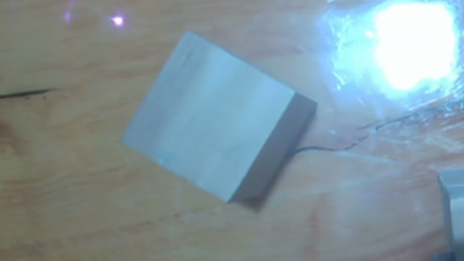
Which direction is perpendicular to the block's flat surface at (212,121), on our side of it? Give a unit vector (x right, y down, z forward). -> (-0.28, -0.01, -0.96)
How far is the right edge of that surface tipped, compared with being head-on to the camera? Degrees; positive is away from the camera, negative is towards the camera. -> -18
